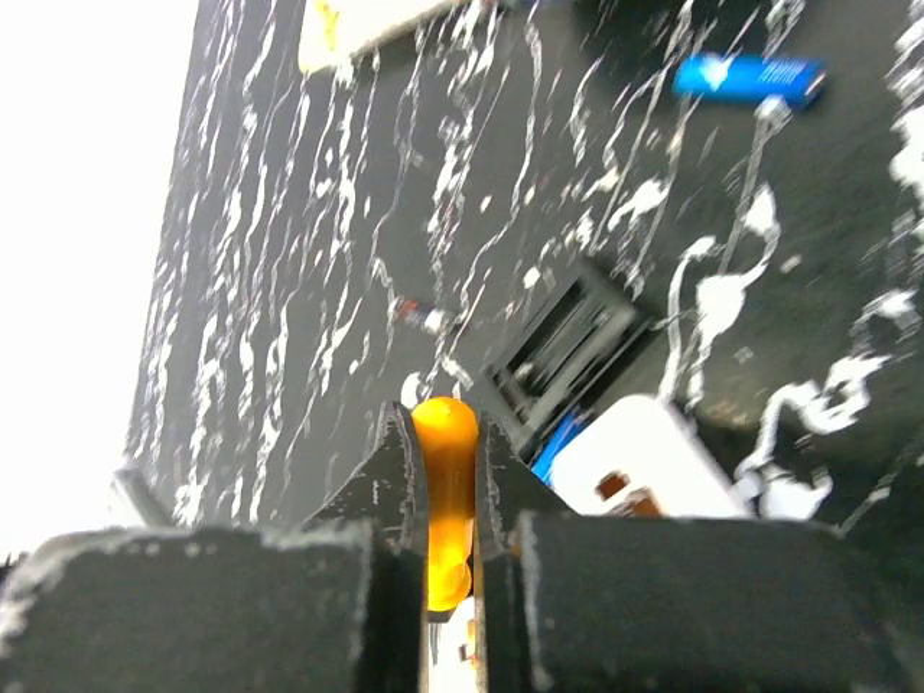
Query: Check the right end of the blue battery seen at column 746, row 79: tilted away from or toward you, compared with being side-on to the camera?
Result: Toward me.
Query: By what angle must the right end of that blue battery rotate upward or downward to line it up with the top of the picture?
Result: Turn it 4° upward.
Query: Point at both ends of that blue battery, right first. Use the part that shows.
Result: column 823, row 84 and column 676, row 74
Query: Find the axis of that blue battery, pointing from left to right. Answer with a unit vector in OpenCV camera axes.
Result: x=0.60, y=0.39, z=-0.70
